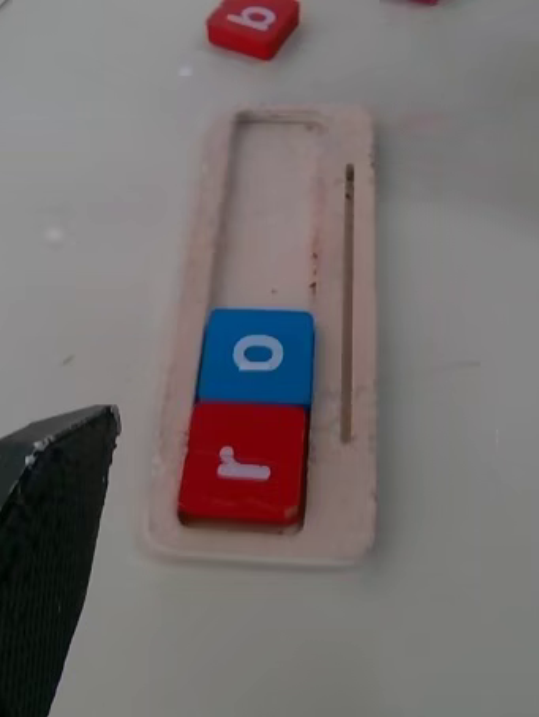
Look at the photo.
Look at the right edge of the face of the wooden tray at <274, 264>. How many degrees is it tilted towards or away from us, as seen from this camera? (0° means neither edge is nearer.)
3° towards us
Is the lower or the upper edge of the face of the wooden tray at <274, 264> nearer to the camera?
The lower edge
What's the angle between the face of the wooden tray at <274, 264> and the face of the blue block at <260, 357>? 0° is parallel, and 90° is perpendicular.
2°
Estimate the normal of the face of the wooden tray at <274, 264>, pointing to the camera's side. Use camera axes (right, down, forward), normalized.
[-0.04, -0.51, -0.86]
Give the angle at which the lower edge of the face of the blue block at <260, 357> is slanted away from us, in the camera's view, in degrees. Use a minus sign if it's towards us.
-33
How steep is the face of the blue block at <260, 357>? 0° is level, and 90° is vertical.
2°
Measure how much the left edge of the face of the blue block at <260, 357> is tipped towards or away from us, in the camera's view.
4° away from us
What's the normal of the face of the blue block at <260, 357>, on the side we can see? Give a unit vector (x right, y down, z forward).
[-0.05, -0.54, -0.84]
